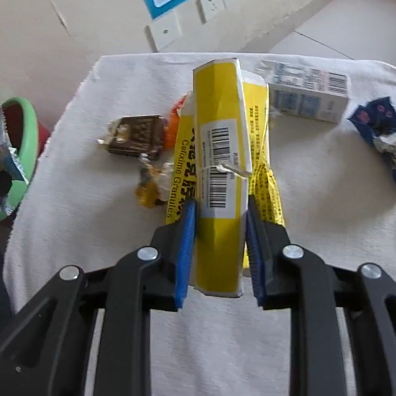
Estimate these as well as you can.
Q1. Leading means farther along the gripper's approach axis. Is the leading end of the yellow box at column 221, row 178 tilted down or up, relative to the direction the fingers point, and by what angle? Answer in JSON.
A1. {"direction": "up", "degrees": 59}

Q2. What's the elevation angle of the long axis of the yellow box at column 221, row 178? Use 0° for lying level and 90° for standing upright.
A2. 16 degrees.

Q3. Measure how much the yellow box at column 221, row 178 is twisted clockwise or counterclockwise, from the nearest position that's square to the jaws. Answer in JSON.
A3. {"direction": "none", "degrees": 0}

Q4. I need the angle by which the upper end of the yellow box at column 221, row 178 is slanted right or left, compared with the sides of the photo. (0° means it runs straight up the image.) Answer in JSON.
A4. {"direction": "none", "degrees": 0}

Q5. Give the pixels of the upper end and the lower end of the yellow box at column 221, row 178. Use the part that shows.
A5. column 221, row 58 and column 220, row 298

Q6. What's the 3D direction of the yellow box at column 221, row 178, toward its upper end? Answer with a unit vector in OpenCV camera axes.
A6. x=0.02, y=-1.00, z=0.06

